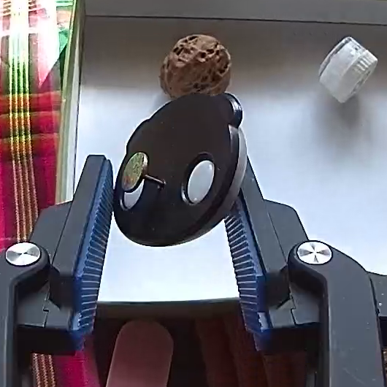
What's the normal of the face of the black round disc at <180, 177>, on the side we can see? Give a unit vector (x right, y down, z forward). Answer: (-0.51, -0.31, -0.80)
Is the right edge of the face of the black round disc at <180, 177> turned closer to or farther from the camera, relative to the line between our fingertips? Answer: Closer.
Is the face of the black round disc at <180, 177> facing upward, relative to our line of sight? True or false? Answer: True.
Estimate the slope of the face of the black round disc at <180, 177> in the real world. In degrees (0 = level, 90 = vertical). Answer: 39 degrees.
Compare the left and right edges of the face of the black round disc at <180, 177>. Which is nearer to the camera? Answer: Right.
